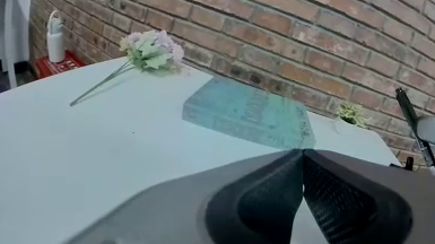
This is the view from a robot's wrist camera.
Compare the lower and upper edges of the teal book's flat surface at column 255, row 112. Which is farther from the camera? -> upper
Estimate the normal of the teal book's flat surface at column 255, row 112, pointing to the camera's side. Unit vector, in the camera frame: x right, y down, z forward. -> (0.17, -0.78, -0.60)
